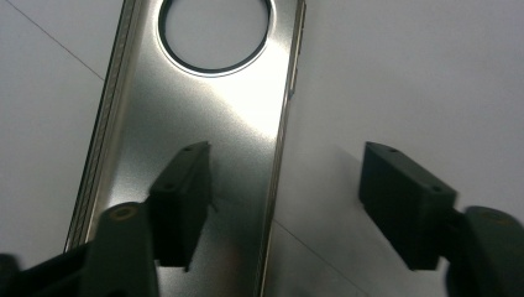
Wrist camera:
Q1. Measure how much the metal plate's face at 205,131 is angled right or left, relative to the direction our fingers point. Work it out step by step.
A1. Normal (right, down, forward): [-0.06, -0.16, -0.99]
Fingers: [-0.01, -0.31, 0.95]
Result: left by 4°

